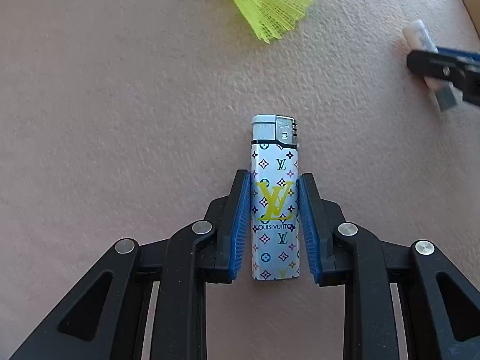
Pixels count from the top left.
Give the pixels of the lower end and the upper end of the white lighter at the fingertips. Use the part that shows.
276,280 and 274,114

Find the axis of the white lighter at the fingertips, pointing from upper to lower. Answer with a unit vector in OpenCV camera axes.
(-0.01, 1.00, -0.02)

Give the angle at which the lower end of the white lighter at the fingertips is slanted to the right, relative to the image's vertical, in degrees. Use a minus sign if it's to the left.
1

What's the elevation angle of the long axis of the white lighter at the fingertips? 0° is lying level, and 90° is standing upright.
2 degrees

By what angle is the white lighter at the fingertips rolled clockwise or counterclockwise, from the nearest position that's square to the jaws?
CCW by 1 degree

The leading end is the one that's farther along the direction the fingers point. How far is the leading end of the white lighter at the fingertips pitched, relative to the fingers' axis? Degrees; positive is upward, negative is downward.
58

